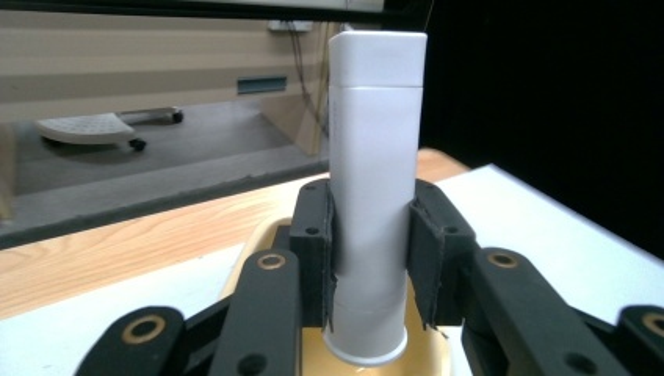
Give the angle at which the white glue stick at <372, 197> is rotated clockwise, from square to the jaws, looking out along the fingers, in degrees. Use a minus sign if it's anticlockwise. 1
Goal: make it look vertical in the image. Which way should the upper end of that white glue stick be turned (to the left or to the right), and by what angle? Turn it 2 degrees left.
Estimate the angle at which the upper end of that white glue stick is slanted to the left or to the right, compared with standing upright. 8 degrees left.
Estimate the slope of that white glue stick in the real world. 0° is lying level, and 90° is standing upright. 70 degrees.
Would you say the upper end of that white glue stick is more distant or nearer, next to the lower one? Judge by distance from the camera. Nearer.
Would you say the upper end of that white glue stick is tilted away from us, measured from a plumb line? Yep.
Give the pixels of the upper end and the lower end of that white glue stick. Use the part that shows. <378, 31> and <366, 366>
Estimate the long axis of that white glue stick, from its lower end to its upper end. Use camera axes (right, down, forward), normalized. x=0.01, y=-0.98, z=-0.22
